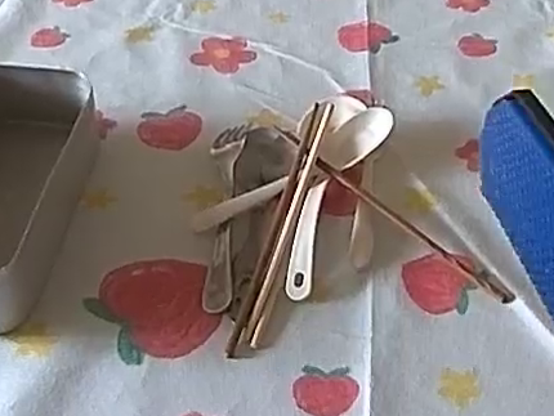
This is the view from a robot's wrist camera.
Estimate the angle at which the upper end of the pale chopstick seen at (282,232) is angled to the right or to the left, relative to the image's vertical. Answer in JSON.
{"direction": "right", "degrees": 19}
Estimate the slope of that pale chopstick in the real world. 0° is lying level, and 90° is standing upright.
8°
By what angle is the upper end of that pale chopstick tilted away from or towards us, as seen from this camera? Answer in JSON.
{"direction": "away", "degrees": 34}
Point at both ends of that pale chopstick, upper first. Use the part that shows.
(323,101) and (236,359)
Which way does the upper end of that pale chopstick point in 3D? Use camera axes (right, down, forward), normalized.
(0.25, -0.78, 0.57)
